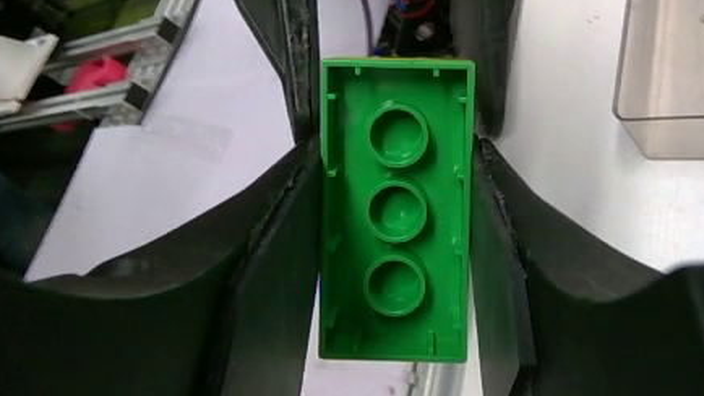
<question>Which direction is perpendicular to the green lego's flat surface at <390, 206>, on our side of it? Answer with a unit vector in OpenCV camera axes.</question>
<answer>x=-0.14, y=0.15, z=-0.98</answer>
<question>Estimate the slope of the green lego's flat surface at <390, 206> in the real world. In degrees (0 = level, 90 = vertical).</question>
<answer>44 degrees.</answer>
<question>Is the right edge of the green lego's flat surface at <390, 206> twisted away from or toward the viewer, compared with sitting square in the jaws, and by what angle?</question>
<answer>Toward the viewer by 1 degree.</answer>
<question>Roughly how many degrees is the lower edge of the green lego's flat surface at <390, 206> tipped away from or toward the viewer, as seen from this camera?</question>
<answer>Away from the viewer by 10 degrees.</answer>
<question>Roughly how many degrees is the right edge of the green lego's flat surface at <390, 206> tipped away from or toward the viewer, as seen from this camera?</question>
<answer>Toward the viewer by 5 degrees.</answer>
